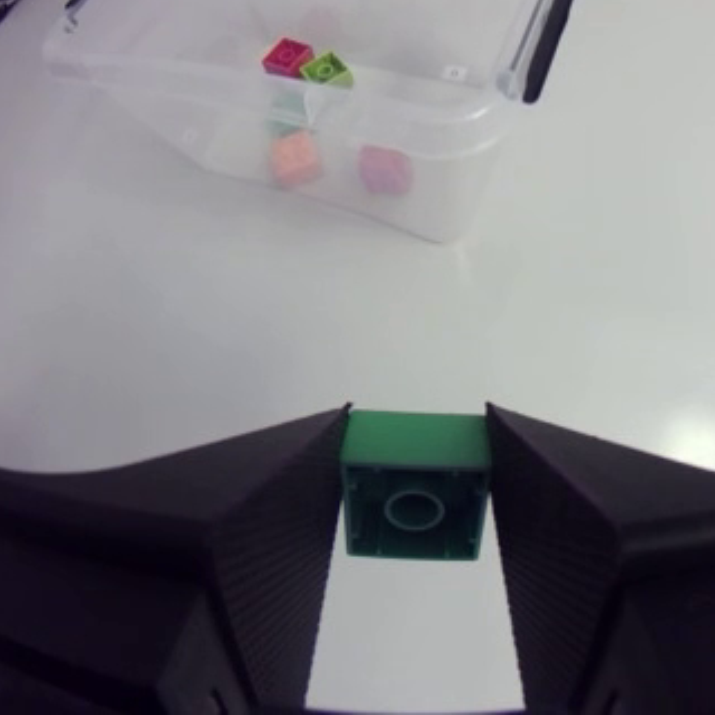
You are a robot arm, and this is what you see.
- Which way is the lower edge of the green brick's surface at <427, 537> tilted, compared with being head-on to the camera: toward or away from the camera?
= away
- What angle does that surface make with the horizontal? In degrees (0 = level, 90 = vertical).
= 33°
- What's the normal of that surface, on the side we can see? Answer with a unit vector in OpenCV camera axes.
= x=-0.13, y=0.39, z=-0.91
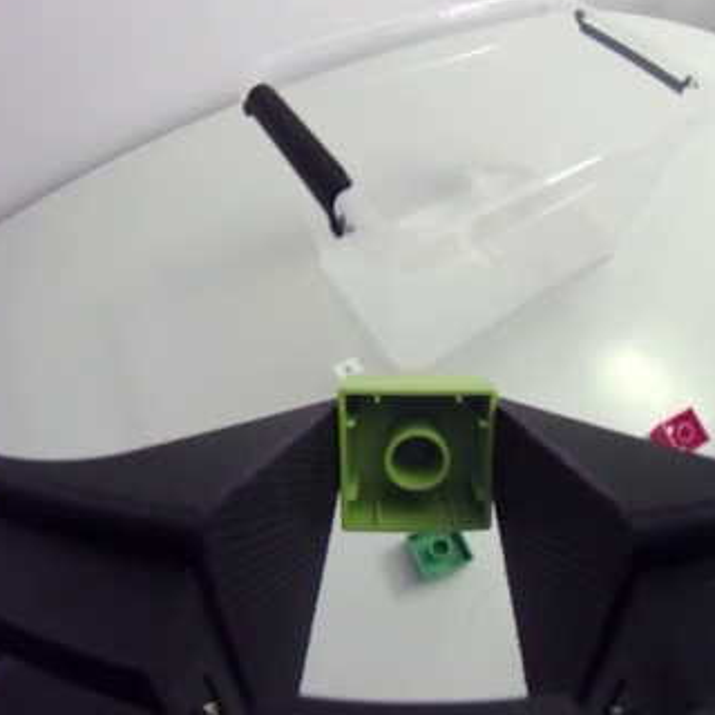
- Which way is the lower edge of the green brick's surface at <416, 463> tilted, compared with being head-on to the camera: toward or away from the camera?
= away
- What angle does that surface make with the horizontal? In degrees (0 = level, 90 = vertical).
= 35°
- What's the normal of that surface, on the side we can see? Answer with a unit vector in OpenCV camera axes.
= x=-0.14, y=0.13, z=-0.98
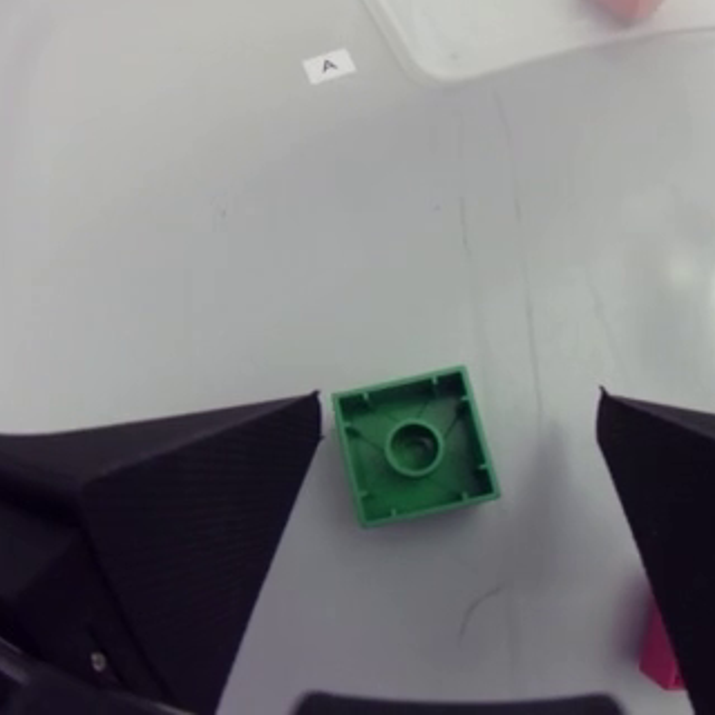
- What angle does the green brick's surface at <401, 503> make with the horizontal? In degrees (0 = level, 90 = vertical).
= 2°
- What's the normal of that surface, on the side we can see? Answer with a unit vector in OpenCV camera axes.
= x=-0.16, y=-0.23, z=-0.96
